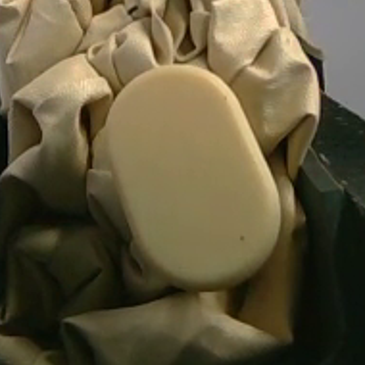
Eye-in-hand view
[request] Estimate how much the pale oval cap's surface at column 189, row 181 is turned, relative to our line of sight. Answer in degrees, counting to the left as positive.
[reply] -7
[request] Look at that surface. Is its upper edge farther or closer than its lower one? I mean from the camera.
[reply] farther
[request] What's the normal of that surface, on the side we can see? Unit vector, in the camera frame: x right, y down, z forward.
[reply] [0.10, -0.14, -0.98]
